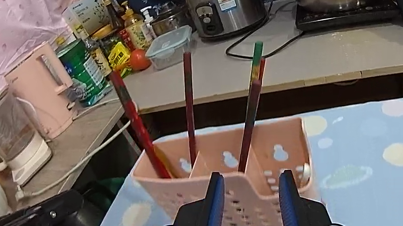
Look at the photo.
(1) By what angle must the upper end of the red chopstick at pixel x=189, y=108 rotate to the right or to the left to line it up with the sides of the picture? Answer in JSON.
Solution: {"turn": "right", "degrees": 4}
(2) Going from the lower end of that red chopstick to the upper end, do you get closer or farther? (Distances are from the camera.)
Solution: closer
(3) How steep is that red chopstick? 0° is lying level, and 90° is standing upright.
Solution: 65 degrees
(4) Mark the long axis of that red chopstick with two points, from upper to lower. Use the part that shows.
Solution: x=186, y=52 and x=194, y=165
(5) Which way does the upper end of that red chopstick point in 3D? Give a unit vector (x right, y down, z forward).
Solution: [-0.05, -0.96, -0.28]
